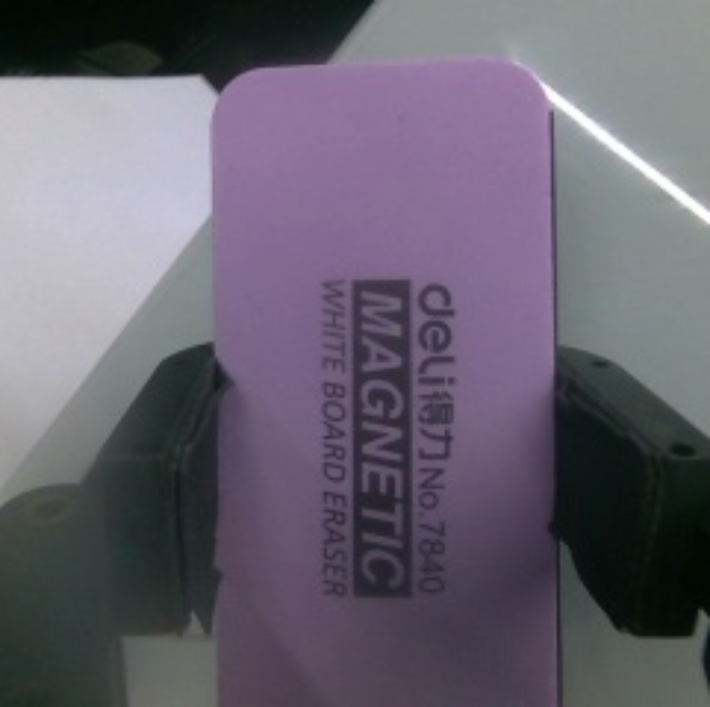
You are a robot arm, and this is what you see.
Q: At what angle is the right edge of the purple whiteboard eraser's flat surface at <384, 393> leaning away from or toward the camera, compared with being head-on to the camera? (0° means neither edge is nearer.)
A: Toward by 1 degree
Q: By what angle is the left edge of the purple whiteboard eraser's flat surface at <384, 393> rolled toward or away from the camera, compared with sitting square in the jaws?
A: Away by 7 degrees
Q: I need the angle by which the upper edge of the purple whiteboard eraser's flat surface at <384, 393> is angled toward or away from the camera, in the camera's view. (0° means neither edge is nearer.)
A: 0 degrees
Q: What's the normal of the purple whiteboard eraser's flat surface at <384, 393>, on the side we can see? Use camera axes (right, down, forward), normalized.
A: [-0.06, -0.07, -1.00]
